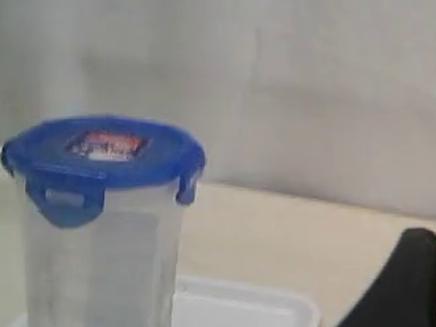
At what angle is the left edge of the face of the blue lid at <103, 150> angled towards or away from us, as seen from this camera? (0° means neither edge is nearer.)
Towards by 5 degrees
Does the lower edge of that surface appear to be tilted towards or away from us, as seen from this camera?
Towards
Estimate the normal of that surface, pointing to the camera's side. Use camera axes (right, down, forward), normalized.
(0.08, -0.92, -0.37)
